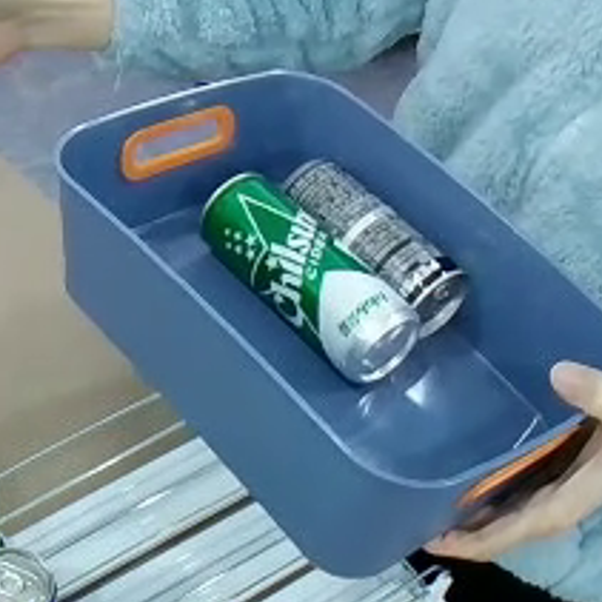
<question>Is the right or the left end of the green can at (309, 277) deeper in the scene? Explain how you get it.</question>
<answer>Ends: right (403, 360); left (213, 196)
Axis, left to right (right, down, forward): [0.67, 0.60, -0.44]
Result: Left</answer>
